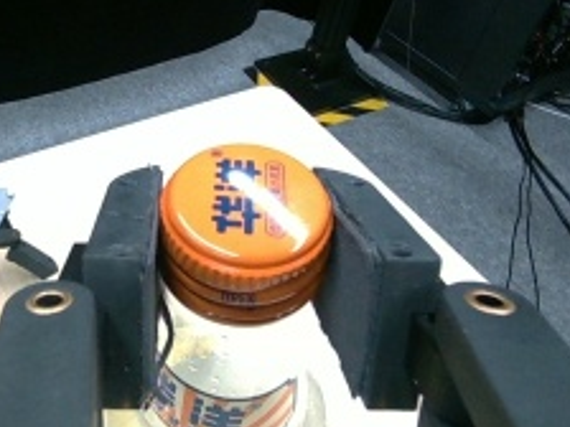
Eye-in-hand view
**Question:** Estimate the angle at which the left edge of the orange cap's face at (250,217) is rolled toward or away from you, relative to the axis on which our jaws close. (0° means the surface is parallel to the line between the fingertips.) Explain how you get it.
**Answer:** Normal (right, down, forward): [0.13, -0.70, -0.70]
Line between the fingertips: [0.98, 0.00, 0.18]
Result: 0 deg

